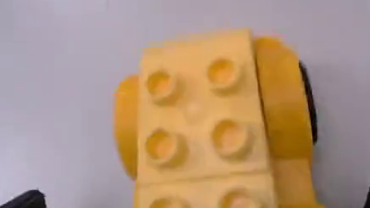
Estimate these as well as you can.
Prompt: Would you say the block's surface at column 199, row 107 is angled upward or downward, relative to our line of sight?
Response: Upward.

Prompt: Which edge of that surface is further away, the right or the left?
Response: The left edge.

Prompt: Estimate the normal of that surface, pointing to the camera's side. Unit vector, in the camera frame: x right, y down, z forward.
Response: (-0.28, -0.37, -0.88)

